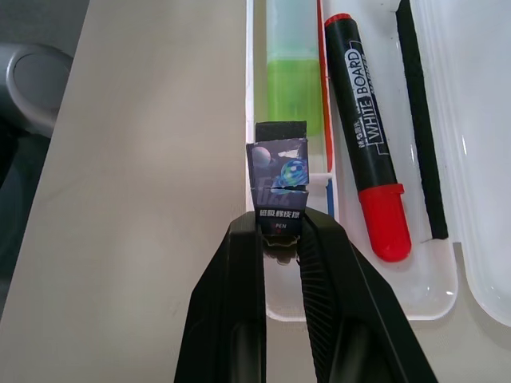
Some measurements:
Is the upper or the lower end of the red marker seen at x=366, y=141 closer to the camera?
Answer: The lower end
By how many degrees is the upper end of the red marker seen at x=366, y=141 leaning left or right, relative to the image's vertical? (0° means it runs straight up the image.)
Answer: Left by 14°
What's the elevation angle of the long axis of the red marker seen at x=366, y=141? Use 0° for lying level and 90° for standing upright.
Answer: 3°
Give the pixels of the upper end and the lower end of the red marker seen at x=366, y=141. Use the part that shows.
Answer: x=335, y=15 and x=395, y=261
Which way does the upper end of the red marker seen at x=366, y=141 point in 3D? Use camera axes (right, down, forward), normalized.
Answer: [-0.17, -0.97, 0.17]
